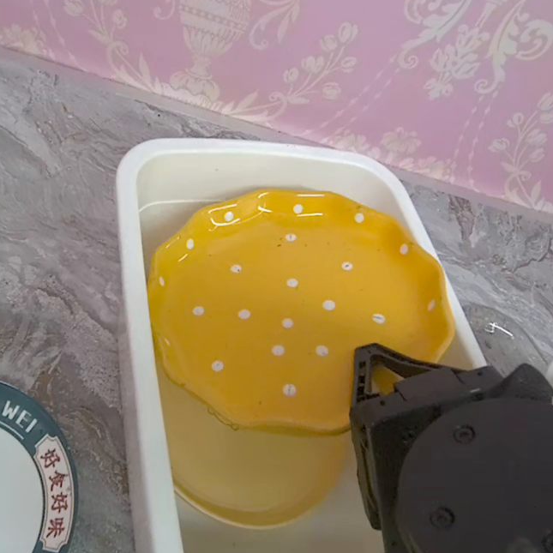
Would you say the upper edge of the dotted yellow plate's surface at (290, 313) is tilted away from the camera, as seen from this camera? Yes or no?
Yes

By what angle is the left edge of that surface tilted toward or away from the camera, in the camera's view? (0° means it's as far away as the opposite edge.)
1° toward the camera

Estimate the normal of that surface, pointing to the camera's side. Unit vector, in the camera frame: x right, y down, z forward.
(-0.01, -0.66, -0.76)

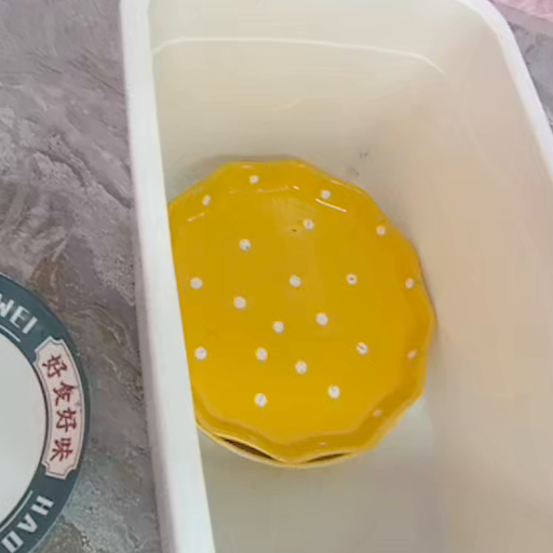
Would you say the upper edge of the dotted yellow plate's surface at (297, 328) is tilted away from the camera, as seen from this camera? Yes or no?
Yes

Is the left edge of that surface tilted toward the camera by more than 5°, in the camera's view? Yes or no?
Yes

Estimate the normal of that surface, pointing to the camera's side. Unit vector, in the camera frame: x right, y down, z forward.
(0.25, -0.40, -0.88)

